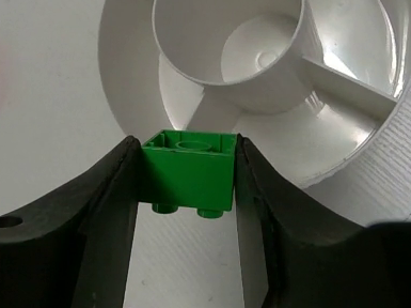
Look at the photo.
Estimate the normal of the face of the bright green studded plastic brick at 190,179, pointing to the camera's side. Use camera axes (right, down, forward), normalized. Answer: x=-0.07, y=0.29, z=-0.96
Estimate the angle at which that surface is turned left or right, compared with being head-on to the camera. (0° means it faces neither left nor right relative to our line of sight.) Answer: Left by 6 deg.
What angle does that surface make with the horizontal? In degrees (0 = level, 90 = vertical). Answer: 23 deg.
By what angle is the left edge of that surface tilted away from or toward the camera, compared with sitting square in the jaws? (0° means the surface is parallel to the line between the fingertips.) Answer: Away from the camera by 4 deg.
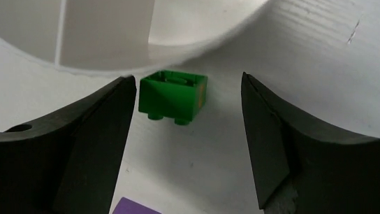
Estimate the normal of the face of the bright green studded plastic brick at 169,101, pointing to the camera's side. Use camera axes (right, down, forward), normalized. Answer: x=-0.24, y=0.25, z=-0.94
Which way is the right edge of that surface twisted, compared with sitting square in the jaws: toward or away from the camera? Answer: Toward the camera.
